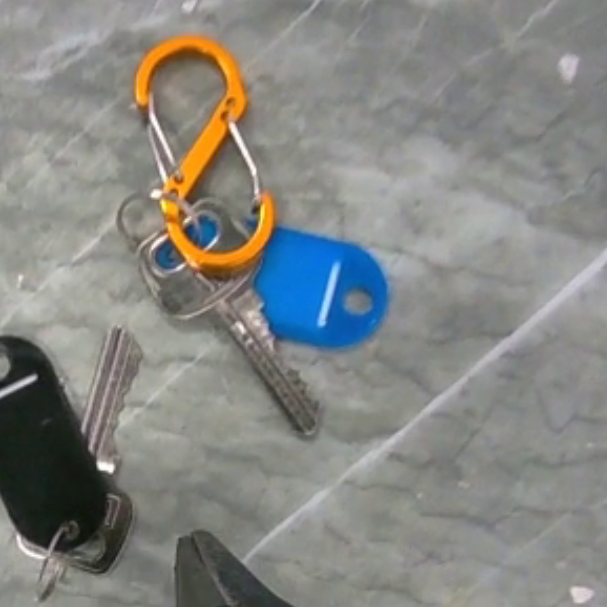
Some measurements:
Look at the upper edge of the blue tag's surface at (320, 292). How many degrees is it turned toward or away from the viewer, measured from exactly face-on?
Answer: 9° away
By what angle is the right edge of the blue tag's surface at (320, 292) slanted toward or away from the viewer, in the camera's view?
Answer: 10° away
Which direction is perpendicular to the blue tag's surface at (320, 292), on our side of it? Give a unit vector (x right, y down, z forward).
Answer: x=0.15, y=-0.15, z=-0.98
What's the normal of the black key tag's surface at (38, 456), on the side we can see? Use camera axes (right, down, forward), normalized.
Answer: x=0.08, y=-0.18, z=-0.98
